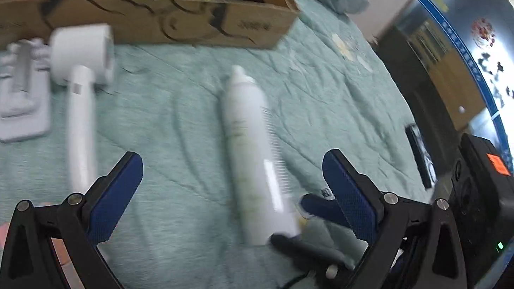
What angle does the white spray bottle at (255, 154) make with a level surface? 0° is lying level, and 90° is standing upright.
1 degree
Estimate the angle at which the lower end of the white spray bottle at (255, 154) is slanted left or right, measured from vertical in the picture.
Right by 13 degrees
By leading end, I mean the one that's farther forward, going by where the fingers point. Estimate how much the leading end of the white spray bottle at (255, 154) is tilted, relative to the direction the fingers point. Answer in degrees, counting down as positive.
-41
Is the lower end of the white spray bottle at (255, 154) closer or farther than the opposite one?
Closer
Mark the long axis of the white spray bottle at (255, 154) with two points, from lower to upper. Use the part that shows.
(274, 243) and (234, 65)
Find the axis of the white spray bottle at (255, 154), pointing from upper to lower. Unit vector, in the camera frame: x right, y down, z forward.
[0.22, 0.93, -0.29]
